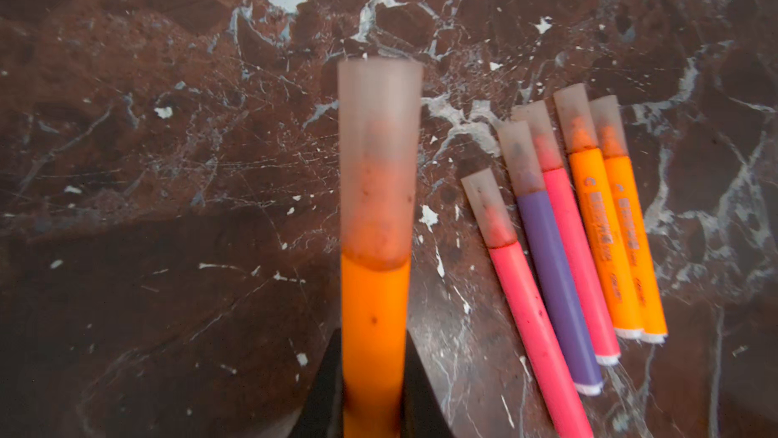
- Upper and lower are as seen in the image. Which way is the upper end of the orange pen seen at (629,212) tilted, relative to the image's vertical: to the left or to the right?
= Left.
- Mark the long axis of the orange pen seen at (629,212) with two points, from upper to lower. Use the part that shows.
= (603,97) and (659,343)
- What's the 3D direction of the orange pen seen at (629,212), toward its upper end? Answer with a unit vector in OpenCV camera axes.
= [-0.13, -0.99, 0.00]
